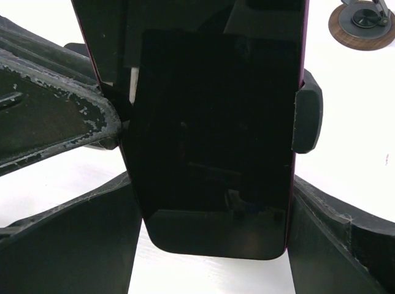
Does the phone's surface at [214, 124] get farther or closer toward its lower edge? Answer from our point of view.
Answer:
Farther.
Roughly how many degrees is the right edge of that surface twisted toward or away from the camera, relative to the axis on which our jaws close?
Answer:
5° toward.
